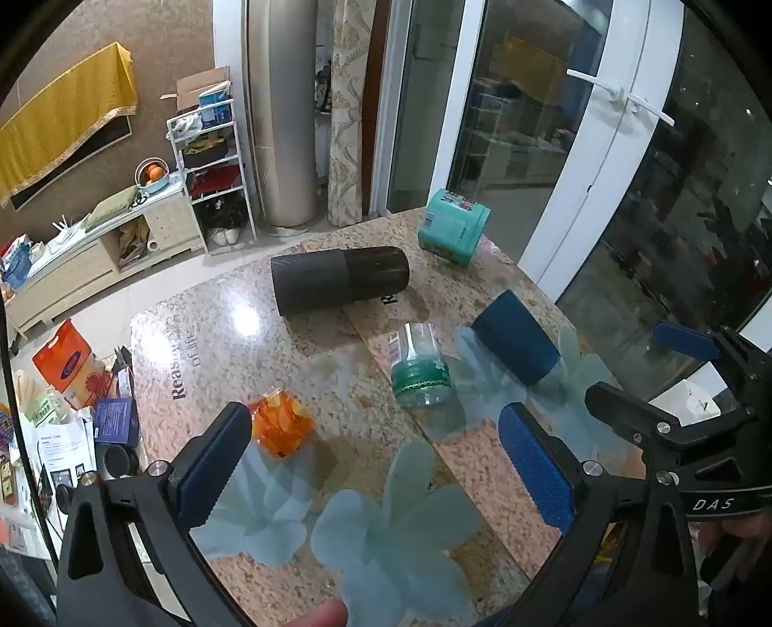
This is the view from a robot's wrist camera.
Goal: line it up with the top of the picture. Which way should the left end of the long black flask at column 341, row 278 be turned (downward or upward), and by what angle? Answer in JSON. {"turn": "up", "degrees": 8}
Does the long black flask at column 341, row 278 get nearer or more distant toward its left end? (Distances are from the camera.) nearer
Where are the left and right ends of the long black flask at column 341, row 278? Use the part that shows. column 273, row 289 and column 409, row 269
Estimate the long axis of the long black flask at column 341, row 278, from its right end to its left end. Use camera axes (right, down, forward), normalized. (-0.92, 0.17, -0.35)
